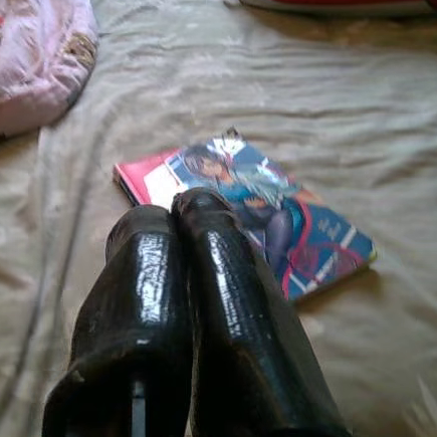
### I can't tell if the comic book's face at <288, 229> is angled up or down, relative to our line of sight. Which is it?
up

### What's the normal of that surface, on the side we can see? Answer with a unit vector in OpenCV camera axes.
(-0.01, -0.71, -0.71)

